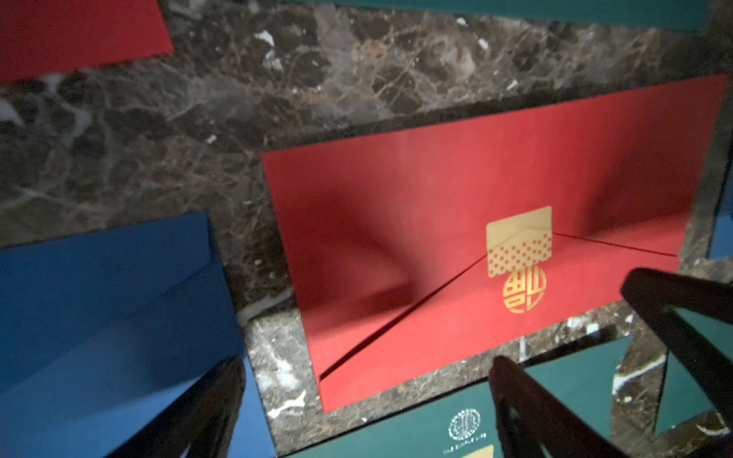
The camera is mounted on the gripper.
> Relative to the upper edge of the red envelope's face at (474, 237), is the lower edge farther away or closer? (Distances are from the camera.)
farther away
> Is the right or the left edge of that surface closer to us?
the left edge
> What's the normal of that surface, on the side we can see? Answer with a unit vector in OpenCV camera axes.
x=0.26, y=0.27, z=-0.93
